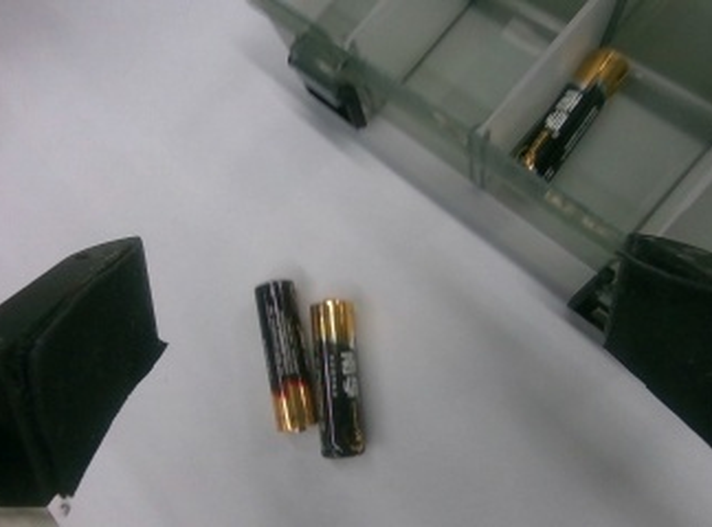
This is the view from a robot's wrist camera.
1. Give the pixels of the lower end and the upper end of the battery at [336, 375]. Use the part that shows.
[343, 457] and [329, 299]
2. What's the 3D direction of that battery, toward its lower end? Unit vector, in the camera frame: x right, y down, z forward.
(0.10, 0.98, -0.15)
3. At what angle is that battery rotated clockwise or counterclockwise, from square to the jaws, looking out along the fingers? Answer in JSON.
{"direction": "CCW", "degrees": 6}
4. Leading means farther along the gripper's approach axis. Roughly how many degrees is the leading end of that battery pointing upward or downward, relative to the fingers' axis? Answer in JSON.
{"direction": "up", "degrees": 63}
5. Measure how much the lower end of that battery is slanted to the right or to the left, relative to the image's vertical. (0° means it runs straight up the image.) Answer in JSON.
{"direction": "right", "degrees": 5}
